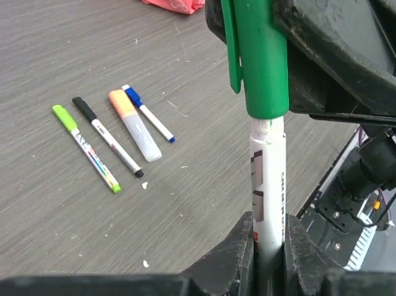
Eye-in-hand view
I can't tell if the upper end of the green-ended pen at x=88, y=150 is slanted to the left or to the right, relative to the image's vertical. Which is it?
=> Left.
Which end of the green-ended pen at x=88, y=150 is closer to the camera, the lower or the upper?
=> Lower.
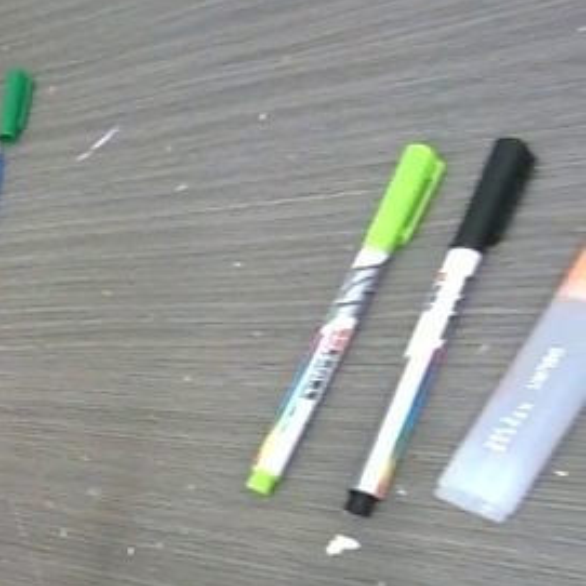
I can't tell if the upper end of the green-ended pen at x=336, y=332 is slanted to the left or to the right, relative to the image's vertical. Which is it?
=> Right.
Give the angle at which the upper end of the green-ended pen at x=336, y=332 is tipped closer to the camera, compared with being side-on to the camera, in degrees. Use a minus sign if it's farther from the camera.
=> -18
